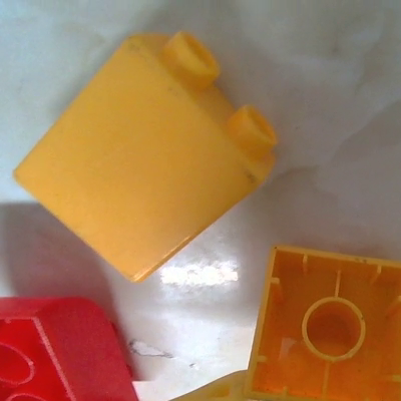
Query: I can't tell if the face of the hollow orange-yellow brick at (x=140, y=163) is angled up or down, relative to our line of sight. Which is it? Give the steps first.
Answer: Normal (right, down, forward): x=-0.33, y=0.36, z=-0.87
Result: down
